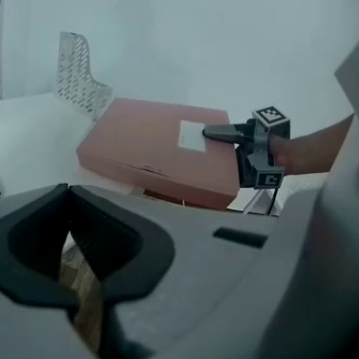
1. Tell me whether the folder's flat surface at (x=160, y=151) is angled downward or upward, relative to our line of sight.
Up.
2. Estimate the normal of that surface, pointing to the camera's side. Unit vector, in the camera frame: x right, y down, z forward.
[0.27, -0.49, -0.83]
